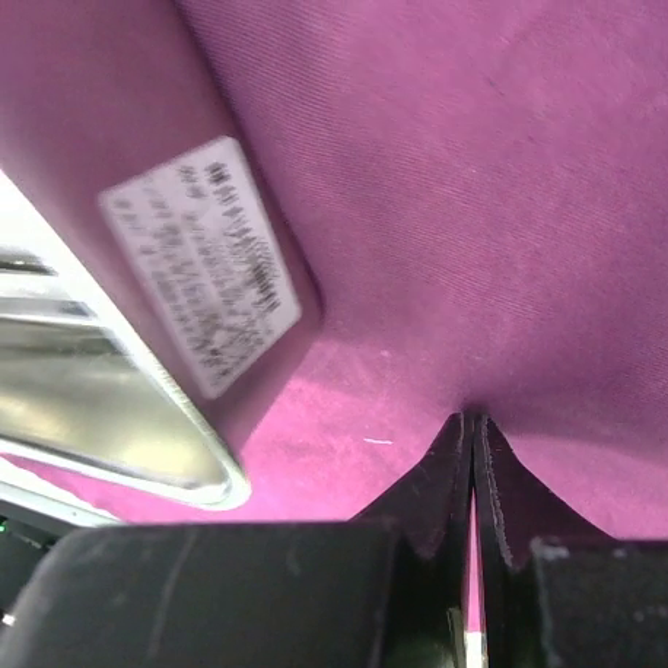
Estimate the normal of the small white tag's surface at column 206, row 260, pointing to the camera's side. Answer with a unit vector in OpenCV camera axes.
(0.85, 0.06, -0.53)
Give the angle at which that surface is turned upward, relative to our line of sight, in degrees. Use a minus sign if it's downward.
0
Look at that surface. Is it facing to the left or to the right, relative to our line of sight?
right
